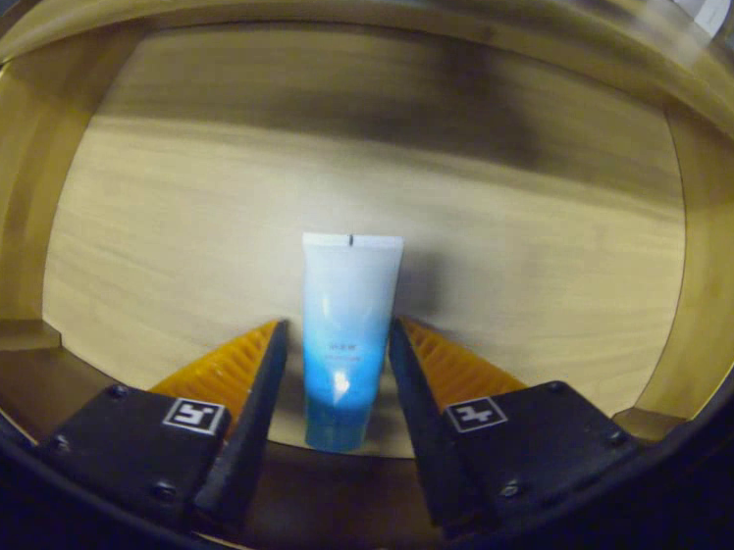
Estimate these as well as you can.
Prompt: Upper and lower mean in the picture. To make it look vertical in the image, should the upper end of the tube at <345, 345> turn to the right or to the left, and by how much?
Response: turn it left by 6°

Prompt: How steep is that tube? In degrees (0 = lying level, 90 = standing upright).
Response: 10°

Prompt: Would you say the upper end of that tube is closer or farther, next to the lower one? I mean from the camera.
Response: closer

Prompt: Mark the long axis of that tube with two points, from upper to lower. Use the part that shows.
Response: <356, 234> and <332, 451>

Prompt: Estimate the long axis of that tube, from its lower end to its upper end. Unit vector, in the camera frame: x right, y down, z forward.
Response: [0.08, -0.98, -0.19]

